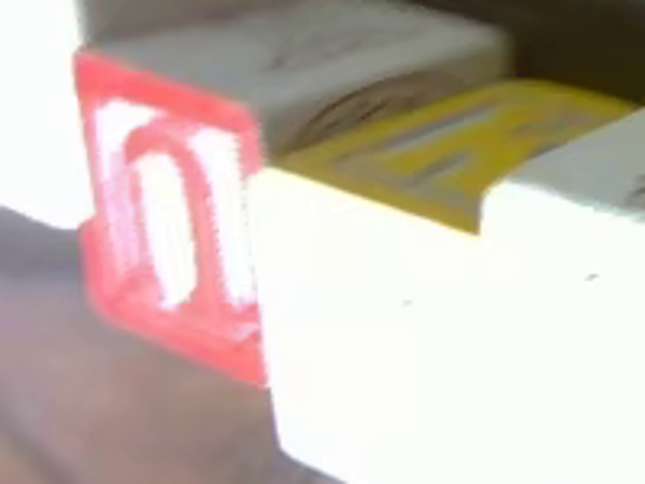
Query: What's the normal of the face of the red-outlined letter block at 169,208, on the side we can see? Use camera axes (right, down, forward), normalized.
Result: x=-0.78, y=0.34, z=-0.53
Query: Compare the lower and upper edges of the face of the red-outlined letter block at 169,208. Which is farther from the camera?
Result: Lower.
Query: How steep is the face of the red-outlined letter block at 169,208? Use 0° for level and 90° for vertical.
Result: 3°.
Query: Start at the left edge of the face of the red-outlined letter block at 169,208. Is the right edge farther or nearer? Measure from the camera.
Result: Nearer.
